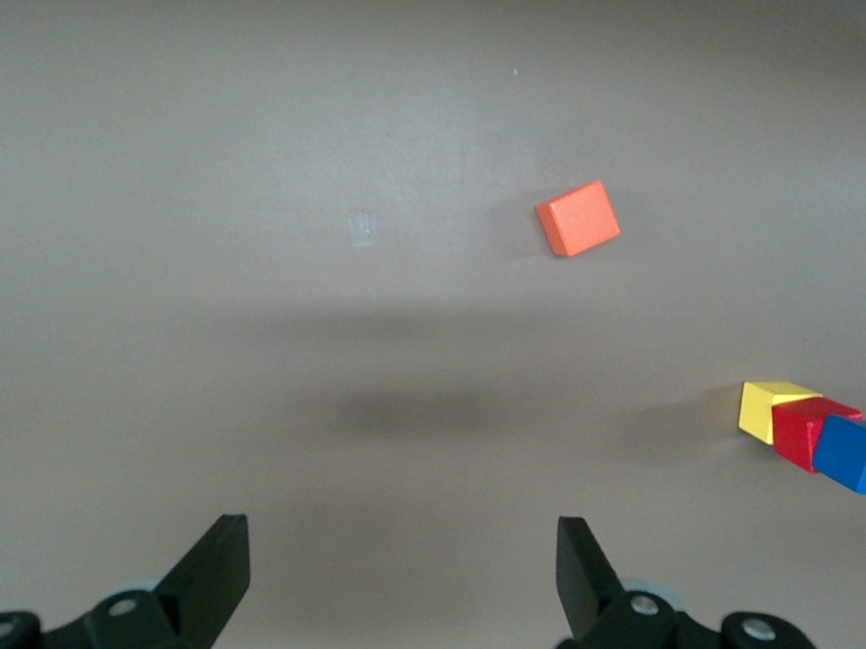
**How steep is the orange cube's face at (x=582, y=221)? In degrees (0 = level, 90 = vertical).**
1 deg

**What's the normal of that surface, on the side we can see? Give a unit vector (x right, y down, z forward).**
(0.04, 0.17, -0.98)

